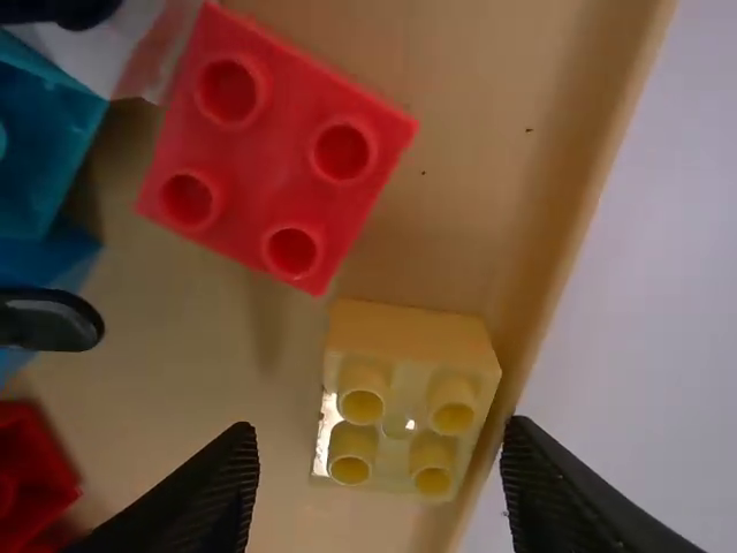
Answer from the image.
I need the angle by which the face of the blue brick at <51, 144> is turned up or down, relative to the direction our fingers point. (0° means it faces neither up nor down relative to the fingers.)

down by 11°

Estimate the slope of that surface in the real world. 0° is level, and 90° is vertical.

14°

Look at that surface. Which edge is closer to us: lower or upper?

the upper edge

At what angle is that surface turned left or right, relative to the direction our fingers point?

right by 10°

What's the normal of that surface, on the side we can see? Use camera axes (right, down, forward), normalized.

[0.16, 0.58, -0.80]

